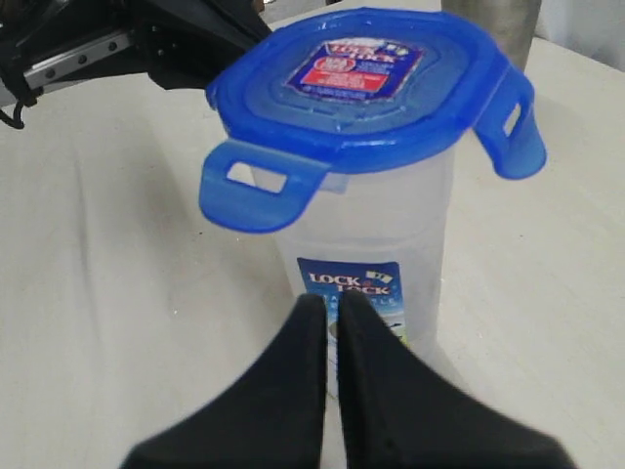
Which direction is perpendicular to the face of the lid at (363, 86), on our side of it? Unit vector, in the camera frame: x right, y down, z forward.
[-0.13, -0.68, -0.72]
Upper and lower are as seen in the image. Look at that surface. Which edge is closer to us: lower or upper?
Lower.
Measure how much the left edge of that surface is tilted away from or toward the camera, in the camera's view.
Away by 8 deg.
